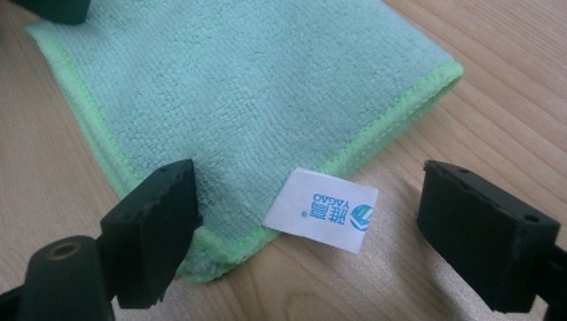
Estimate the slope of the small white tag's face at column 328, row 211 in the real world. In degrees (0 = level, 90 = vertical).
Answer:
8 degrees.
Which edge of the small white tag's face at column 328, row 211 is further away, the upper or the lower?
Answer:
Upper.
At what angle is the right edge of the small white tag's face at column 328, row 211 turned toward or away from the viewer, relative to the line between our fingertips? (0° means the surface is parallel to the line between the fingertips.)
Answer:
Toward by 10 degrees.
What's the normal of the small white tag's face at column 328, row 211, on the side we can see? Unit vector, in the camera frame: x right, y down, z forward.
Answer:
[-0.17, -0.32, -0.93]
